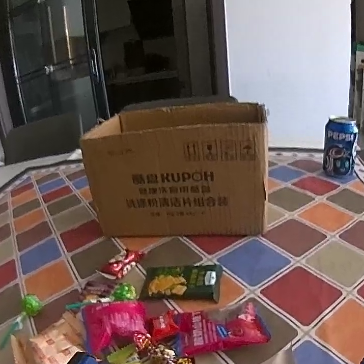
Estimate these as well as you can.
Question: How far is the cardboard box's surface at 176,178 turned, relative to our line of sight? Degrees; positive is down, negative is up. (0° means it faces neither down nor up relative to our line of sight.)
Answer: 26

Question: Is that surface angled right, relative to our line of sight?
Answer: No.

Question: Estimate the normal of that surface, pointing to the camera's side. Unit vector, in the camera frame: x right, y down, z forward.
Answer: [-0.20, 0.43, -0.88]

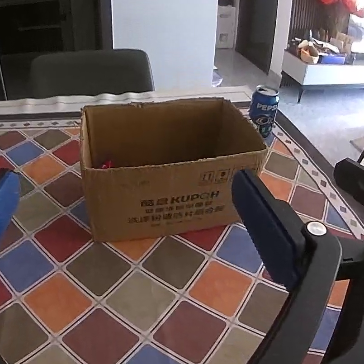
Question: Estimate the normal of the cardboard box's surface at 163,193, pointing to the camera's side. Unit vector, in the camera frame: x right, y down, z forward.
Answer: [0.25, 0.71, -0.66]

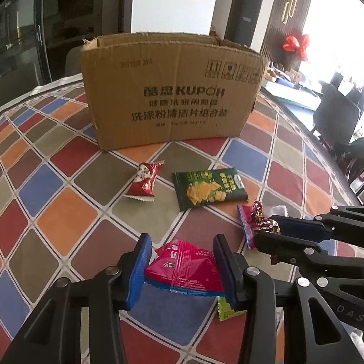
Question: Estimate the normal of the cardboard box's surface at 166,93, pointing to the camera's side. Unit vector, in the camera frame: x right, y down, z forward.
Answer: [0.27, 0.80, -0.53]

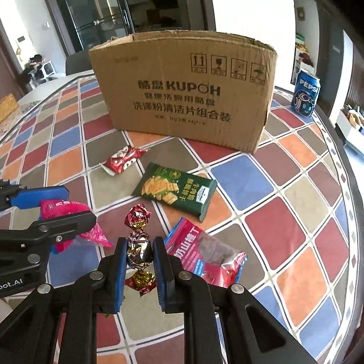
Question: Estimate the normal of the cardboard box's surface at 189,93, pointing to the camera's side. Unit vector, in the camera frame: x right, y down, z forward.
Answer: [-0.29, 0.78, -0.55]

